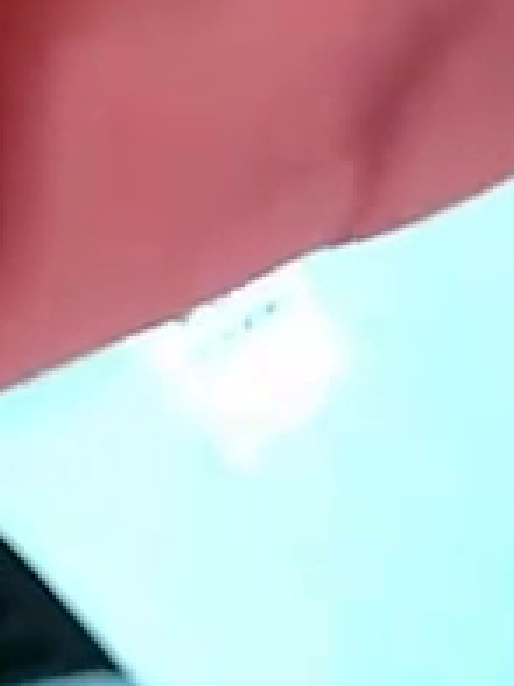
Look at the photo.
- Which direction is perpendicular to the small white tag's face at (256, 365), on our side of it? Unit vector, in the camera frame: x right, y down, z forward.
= [0.31, 0.49, -0.82]
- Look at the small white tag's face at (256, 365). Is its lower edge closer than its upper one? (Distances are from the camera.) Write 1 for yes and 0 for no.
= 0
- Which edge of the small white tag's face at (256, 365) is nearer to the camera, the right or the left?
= Left.
